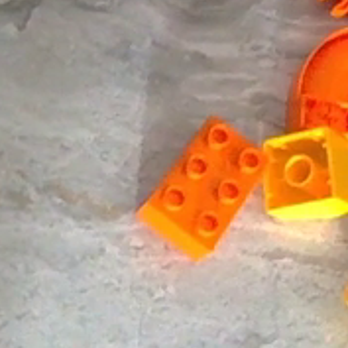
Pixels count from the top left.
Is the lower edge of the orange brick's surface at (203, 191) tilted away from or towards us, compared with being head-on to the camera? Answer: towards
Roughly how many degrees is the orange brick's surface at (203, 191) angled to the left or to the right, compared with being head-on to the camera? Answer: right by 16°
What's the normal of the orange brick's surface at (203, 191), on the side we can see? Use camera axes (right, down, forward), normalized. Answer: (0.23, -0.29, -0.93)
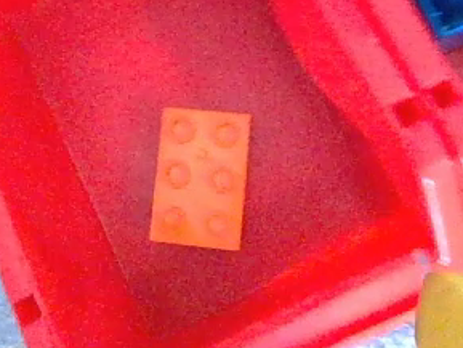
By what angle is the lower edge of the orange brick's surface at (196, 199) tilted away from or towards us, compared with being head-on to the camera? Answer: 0°
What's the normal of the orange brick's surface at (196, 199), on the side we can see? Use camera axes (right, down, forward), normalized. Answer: (-0.06, -0.03, -1.00)
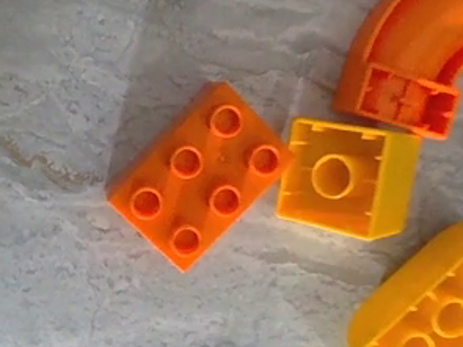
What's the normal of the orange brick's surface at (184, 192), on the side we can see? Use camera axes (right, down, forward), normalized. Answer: (0.21, 0.12, -0.97)
